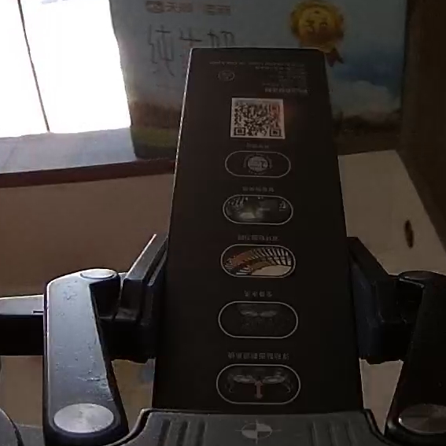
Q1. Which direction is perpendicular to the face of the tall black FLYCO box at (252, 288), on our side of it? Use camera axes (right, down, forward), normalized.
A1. x=-0.03, y=-0.66, z=-0.75

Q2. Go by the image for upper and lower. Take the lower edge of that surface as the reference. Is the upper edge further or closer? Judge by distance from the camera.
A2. further

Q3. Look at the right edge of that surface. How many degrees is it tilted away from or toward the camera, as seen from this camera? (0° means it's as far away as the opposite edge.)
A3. 0°

